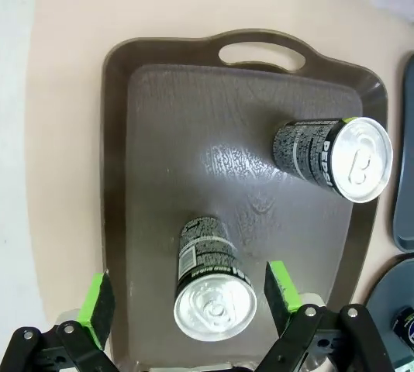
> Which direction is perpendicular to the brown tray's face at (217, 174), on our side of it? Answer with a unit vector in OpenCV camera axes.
x=0.11, y=0.22, z=-0.97
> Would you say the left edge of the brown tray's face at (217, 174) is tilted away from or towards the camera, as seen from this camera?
Towards
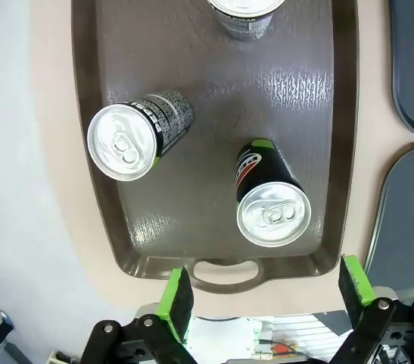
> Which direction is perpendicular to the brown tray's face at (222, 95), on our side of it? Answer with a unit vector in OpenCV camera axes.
x=-0.13, y=0.40, z=-0.91
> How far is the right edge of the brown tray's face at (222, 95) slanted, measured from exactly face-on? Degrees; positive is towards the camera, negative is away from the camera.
5
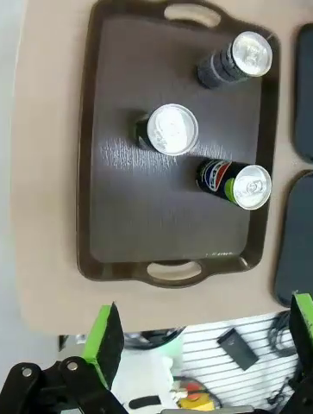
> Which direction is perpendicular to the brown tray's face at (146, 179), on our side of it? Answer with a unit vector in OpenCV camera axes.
x=0.24, y=0.22, z=-0.95
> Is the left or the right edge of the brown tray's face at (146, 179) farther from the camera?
Right
